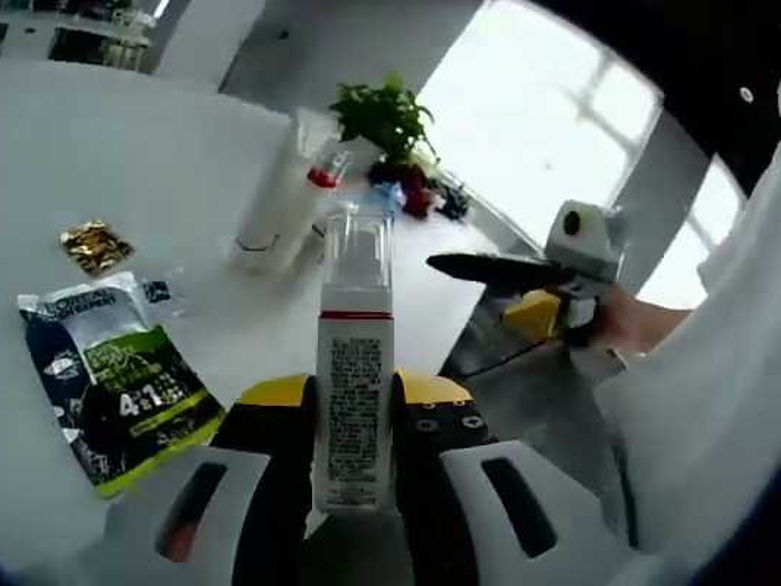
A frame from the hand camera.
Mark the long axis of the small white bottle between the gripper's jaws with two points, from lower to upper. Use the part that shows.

349,513 and 359,214

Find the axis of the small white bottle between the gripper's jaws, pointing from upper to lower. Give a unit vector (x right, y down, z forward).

[0.00, 0.99, -0.14]

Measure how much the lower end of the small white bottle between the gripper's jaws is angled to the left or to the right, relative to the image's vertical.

2° left

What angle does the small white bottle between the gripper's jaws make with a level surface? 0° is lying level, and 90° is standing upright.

39°

